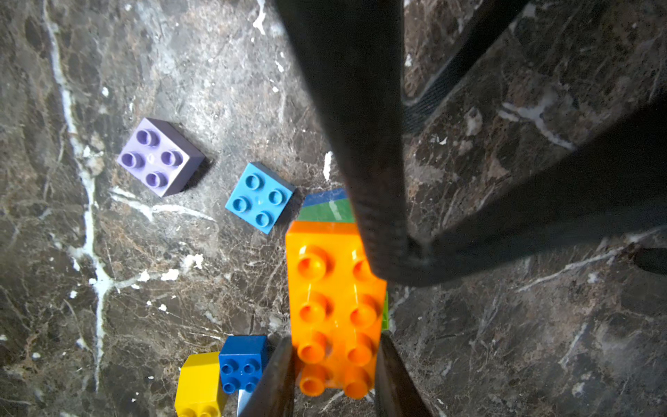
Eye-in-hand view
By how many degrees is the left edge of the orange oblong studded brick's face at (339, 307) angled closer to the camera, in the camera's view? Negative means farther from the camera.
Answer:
0
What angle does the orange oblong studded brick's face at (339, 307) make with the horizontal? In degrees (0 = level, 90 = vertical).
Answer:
5 deg
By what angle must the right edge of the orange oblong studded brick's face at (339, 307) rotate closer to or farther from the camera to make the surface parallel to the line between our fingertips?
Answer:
turn it farther from the camera by 2 deg
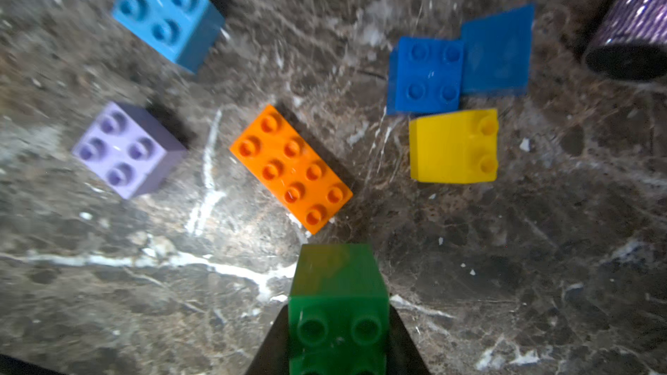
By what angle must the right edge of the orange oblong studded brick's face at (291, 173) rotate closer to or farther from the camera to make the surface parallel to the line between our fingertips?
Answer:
turn it closer to the camera by 5 deg
